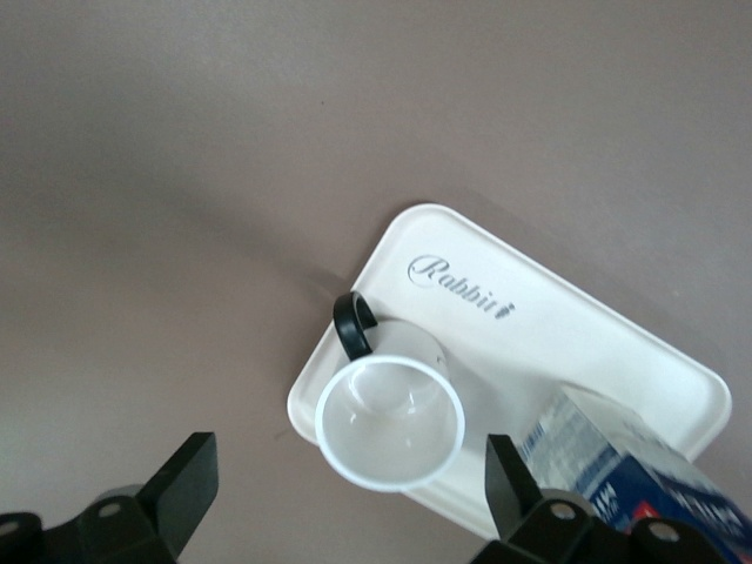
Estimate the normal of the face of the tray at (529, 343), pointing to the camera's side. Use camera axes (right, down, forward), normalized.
x=-0.06, y=0.23, z=-0.97
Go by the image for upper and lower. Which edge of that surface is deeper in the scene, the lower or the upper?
lower
